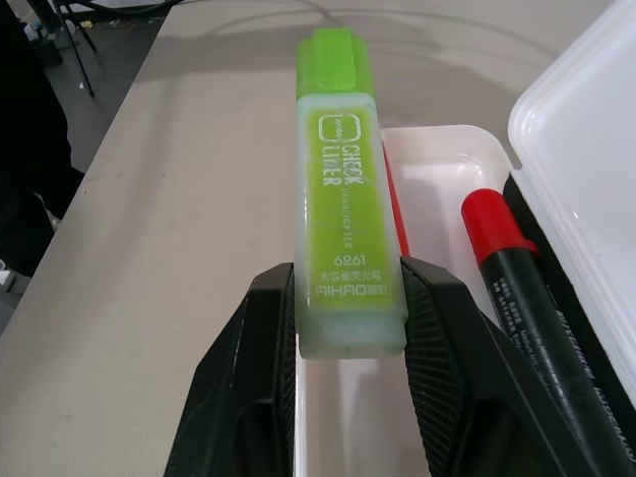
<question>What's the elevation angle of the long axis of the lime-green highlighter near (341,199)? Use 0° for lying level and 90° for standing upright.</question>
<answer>7 degrees</answer>
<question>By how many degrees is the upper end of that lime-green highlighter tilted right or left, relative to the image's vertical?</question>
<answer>left by 4 degrees</answer>
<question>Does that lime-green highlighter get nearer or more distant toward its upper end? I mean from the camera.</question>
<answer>more distant</answer>
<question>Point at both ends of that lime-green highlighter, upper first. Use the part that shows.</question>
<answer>(328,28) and (352,358)</answer>
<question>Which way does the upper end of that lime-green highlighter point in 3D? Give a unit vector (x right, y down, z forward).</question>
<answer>x=-0.03, y=-0.86, z=0.51</answer>
